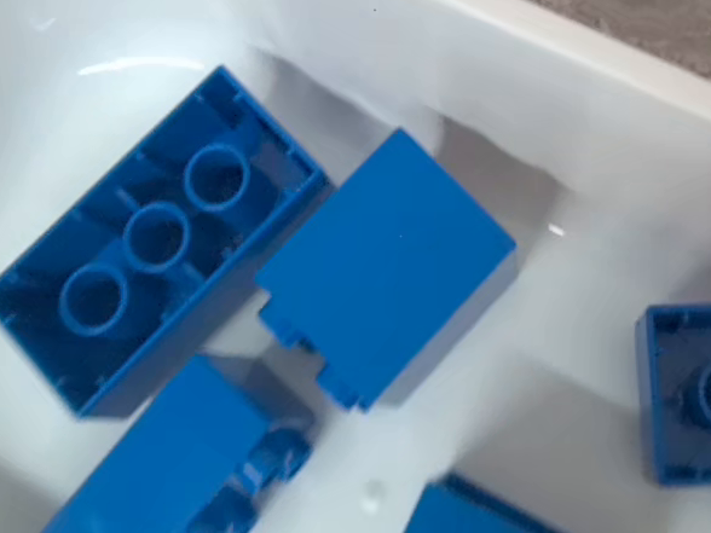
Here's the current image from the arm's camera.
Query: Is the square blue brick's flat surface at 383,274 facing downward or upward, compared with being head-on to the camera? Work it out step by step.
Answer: Normal (right, down, forward): (-0.19, -0.16, -0.97)
Result: up
